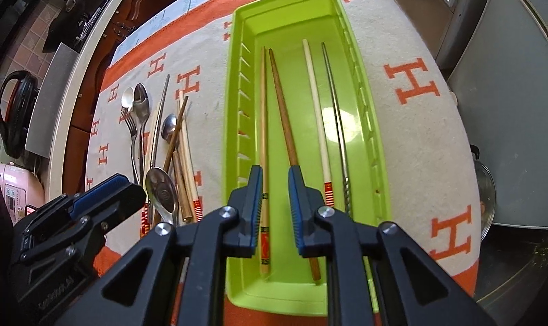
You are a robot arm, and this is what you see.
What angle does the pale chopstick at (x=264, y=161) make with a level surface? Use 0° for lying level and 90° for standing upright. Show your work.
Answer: Ends: lower (x=266, y=274); upper (x=263, y=47)
Axis, upper to lower (right, down, forward): x=0.02, y=0.99, z=-0.14
Up: x=-0.36, y=-0.15, z=-0.92
Result: 1°.
